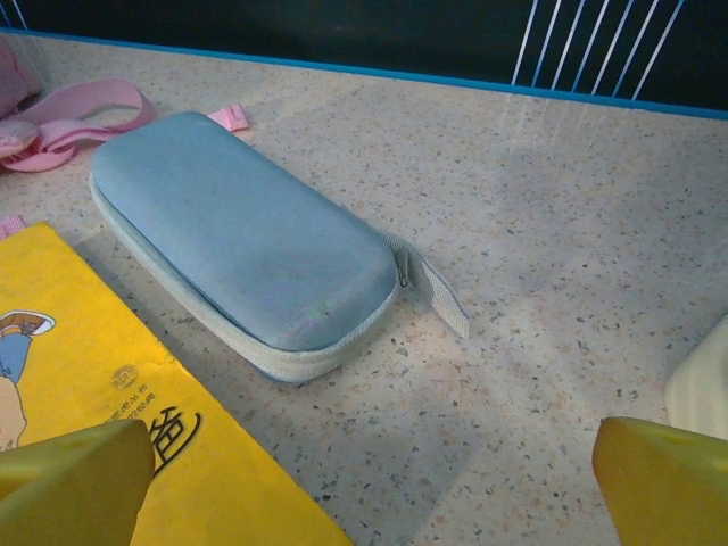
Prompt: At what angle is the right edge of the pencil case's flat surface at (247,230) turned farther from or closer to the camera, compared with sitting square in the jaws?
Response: Farther by 2°.

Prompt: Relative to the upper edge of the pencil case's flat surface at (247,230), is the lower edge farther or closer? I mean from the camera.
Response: Closer.

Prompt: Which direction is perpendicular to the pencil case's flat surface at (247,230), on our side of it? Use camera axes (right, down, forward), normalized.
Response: x=0.03, y=-0.61, z=-0.79

